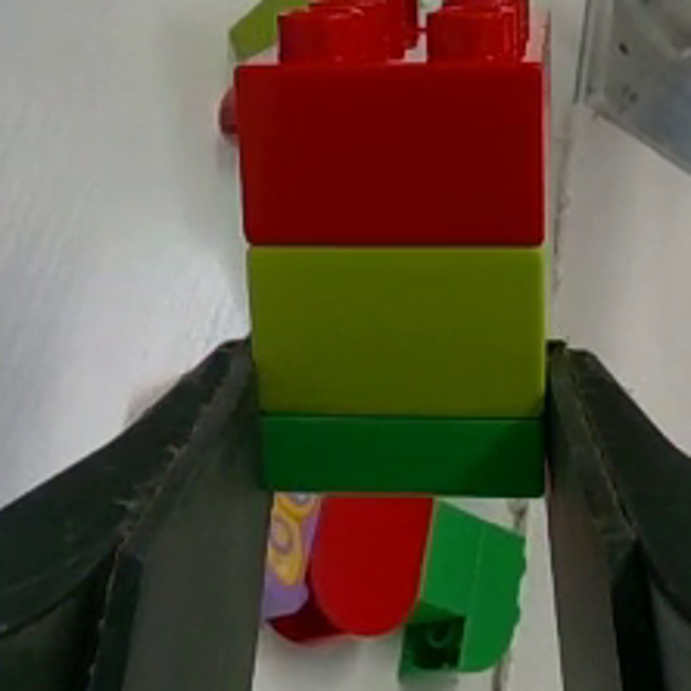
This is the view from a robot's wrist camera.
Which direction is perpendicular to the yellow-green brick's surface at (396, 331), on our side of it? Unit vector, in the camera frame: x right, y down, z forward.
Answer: [-0.18, 0.36, -0.92]
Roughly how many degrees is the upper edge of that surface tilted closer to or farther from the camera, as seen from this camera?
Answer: closer by 21 deg
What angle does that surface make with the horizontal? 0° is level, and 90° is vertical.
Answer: 58 deg
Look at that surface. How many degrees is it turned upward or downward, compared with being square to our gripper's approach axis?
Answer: up by 34 deg
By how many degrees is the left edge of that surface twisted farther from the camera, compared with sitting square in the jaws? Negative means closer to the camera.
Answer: 5
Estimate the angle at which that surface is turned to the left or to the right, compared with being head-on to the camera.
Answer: left by 9 deg
